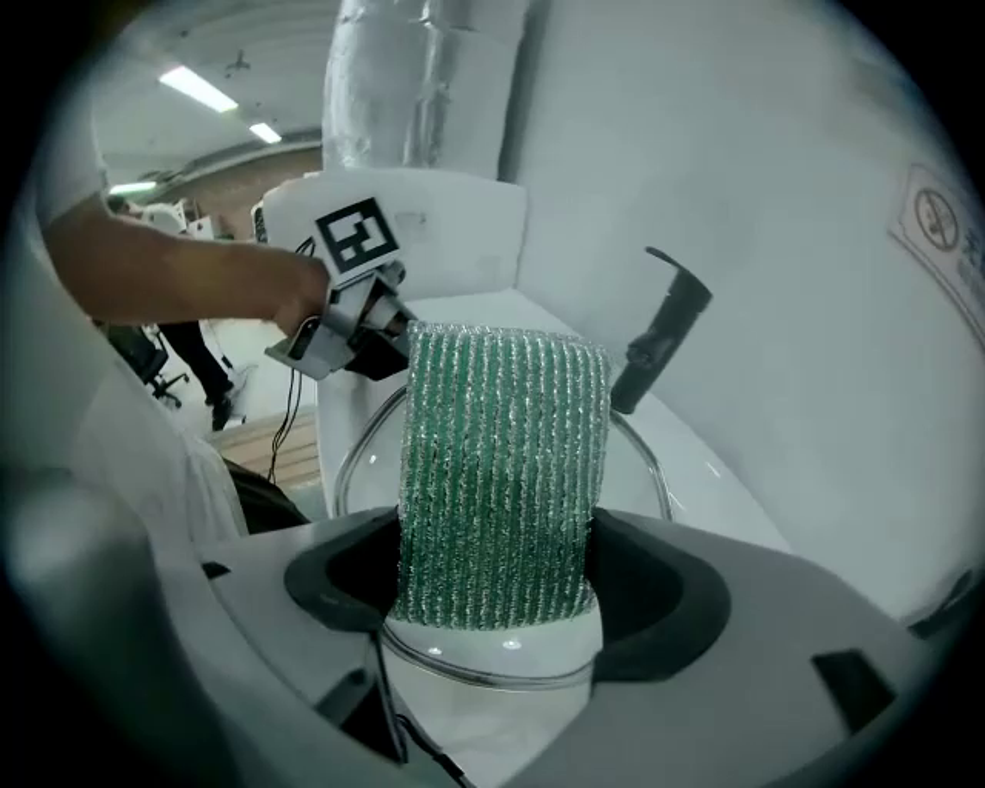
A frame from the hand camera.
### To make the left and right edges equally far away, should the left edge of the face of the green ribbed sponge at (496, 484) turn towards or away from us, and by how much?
Turn it 5 deg away from us

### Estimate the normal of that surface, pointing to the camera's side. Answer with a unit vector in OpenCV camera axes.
[0.07, -0.13, -0.99]

